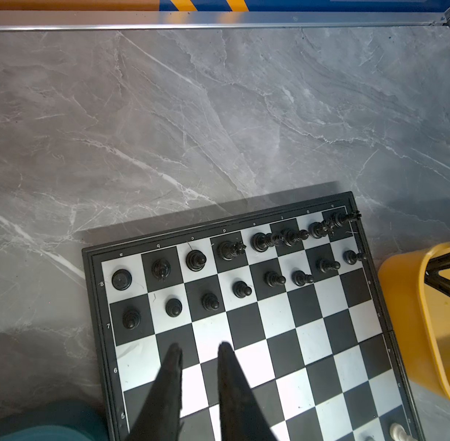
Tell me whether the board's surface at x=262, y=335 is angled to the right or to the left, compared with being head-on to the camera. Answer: To the right
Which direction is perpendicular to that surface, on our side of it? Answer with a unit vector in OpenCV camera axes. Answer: x=0.32, y=-0.17, z=-0.93
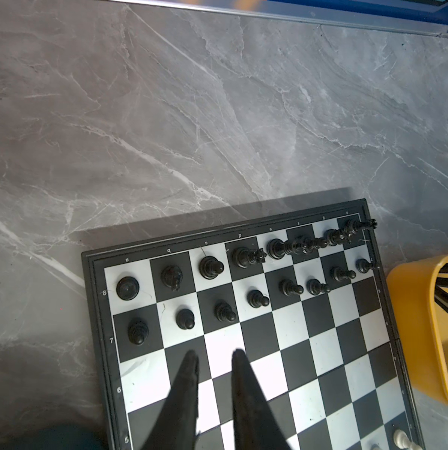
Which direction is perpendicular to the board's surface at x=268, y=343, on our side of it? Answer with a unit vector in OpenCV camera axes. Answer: x=0.35, y=-0.14, z=-0.93
